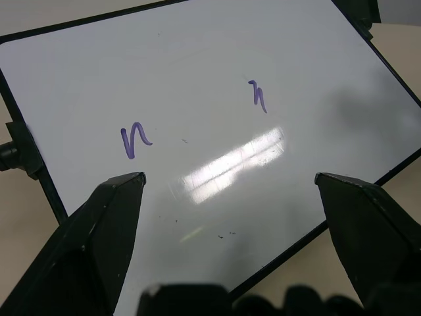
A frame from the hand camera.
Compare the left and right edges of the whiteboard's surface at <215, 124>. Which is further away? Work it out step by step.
Normal (right, down, forward): [0.21, -0.36, -0.91]
Result: Right
